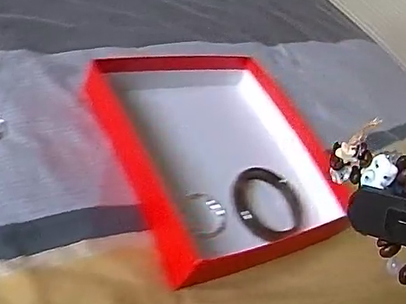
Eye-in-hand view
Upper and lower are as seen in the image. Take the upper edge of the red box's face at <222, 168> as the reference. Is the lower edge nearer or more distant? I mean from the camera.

Nearer.

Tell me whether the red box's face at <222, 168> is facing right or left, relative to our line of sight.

Right.

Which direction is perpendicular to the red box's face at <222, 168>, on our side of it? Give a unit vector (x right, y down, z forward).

[0.42, -0.67, -0.61]

